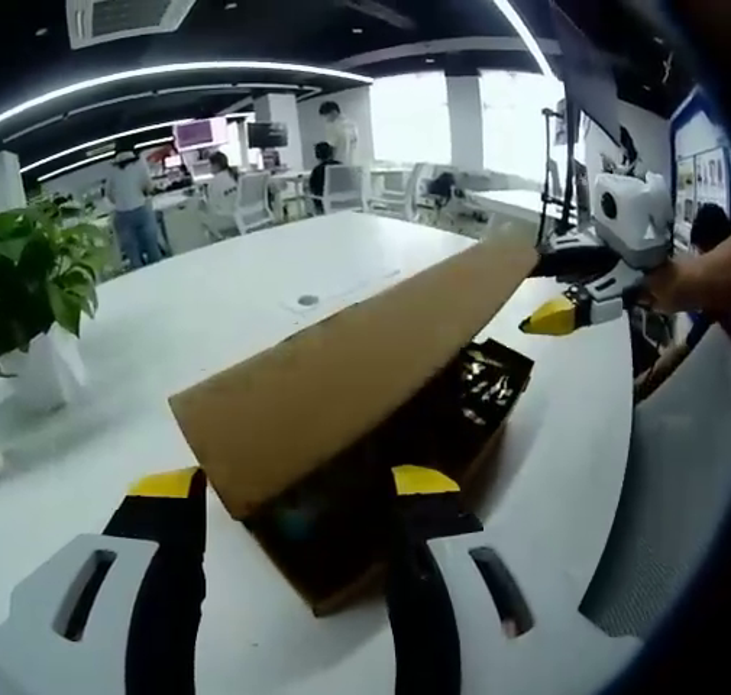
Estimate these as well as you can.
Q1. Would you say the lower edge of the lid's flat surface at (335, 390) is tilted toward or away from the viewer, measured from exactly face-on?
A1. Toward

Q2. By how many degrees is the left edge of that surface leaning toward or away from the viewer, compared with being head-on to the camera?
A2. Toward by 5 deg

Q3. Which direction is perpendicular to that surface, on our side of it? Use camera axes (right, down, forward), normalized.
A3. (0.13, -0.66, -0.74)

